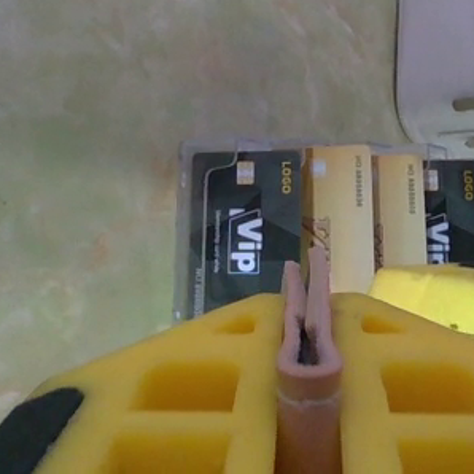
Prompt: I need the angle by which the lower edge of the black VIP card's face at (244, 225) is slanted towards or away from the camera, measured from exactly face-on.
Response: Towards by 2°.

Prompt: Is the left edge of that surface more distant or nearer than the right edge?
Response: More distant.

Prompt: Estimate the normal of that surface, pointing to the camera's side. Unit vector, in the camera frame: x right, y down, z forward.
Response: [-0.25, -0.01, -0.97]

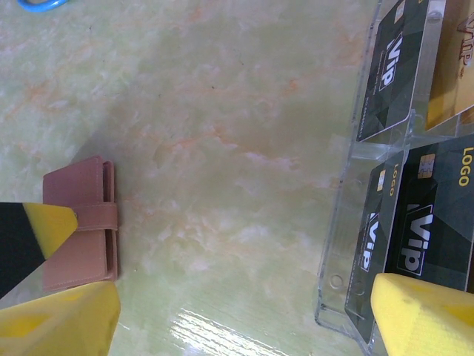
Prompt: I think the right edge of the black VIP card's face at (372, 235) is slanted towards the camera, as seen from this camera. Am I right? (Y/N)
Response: Y

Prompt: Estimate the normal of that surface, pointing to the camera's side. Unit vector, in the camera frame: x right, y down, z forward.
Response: [-0.96, -0.21, 0.19]

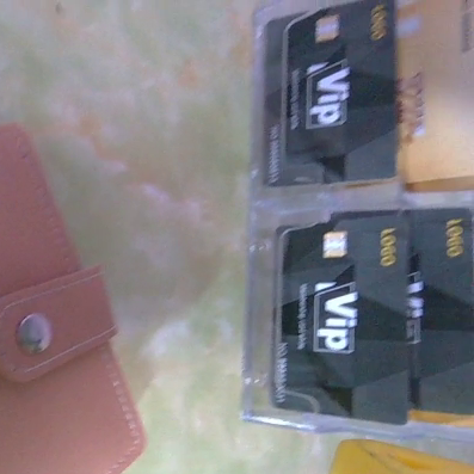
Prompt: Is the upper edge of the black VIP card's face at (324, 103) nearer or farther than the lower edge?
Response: Farther.

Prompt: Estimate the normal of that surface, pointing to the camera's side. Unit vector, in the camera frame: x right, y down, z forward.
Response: [-0.17, -0.22, -0.96]

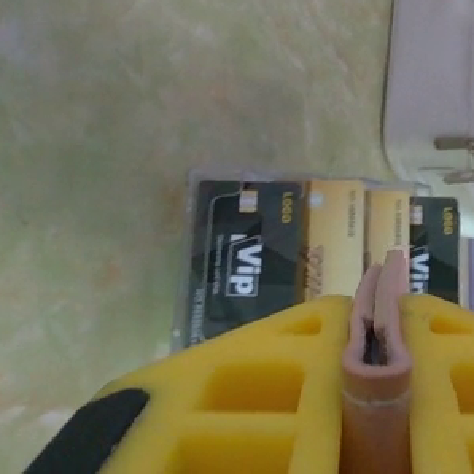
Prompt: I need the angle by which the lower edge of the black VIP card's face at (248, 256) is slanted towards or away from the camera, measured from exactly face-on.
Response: Towards by 1°.

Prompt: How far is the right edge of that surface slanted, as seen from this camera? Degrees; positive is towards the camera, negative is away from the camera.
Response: 10

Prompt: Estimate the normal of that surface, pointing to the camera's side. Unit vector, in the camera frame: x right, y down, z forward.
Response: [-0.19, -0.05, -0.98]

